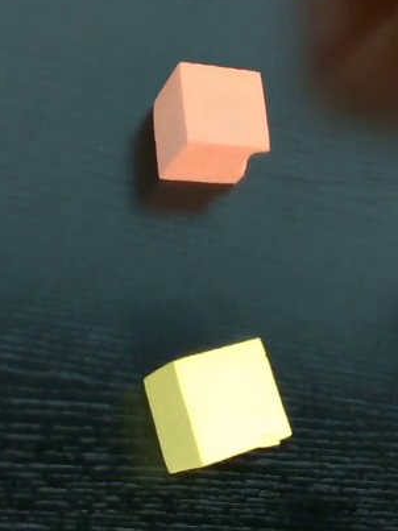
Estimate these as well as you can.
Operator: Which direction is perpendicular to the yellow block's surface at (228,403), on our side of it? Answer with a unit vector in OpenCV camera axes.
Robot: (0.38, -0.33, -0.86)
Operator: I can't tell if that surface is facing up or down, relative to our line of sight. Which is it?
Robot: Up.
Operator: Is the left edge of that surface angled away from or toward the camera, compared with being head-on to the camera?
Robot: Toward.
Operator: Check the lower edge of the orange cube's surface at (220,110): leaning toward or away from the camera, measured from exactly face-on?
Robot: Toward.
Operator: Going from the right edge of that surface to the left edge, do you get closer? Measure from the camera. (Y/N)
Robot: Y
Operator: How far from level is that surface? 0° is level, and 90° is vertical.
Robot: 1°.
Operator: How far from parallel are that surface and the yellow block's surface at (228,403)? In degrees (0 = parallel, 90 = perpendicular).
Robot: 2°.
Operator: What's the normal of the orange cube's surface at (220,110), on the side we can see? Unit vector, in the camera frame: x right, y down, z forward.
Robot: (0.35, -0.32, -0.88)
